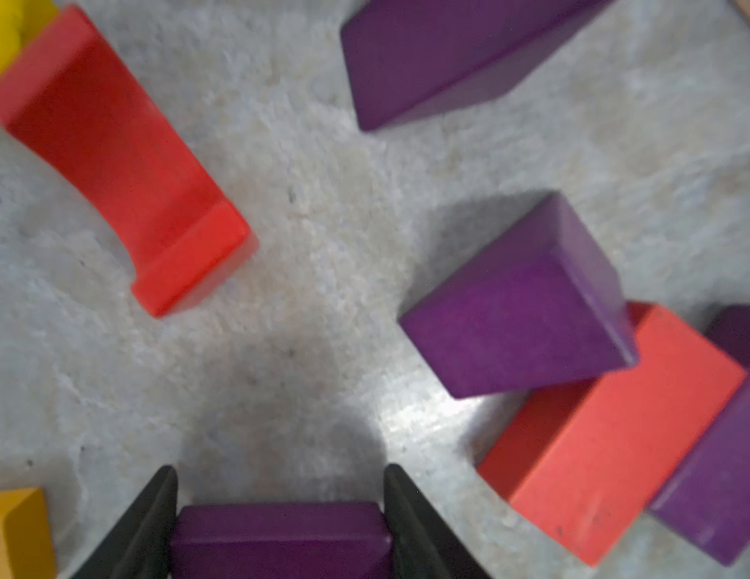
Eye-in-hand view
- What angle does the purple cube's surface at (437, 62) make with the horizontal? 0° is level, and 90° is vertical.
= 43 deg.
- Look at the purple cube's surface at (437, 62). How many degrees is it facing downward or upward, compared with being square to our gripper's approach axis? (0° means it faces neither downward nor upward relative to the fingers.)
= 4 deg down.
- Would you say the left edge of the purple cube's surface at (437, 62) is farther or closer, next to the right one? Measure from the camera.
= Farther.
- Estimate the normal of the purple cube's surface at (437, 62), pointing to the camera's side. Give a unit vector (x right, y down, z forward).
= (-0.38, 0.41, -0.83)
